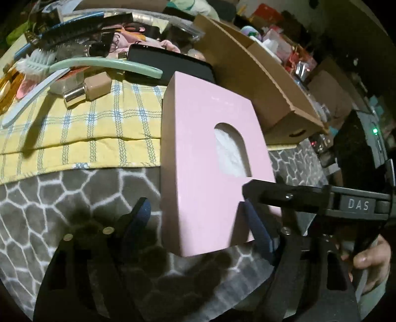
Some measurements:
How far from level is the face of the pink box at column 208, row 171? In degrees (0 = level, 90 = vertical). 3°.
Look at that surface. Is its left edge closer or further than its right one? Closer.
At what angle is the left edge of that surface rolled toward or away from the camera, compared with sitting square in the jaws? 26° toward the camera.
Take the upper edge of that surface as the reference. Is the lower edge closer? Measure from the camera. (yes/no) Yes.
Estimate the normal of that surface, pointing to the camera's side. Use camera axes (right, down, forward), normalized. [0.46, -0.35, -0.82]
